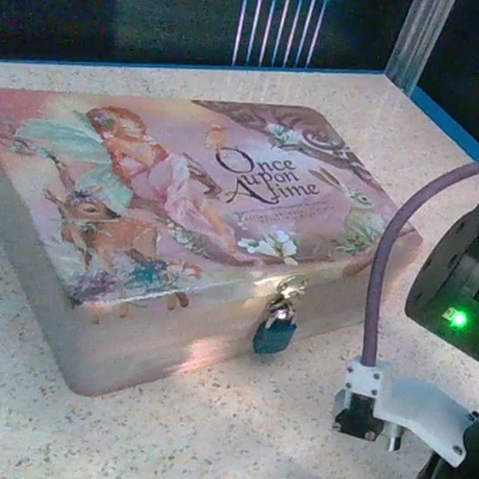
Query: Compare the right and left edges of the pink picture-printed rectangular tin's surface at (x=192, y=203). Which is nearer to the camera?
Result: The left edge
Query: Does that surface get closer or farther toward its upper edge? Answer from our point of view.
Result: Farther
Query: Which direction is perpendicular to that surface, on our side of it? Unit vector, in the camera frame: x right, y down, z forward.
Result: (0.22, -0.72, -0.66)
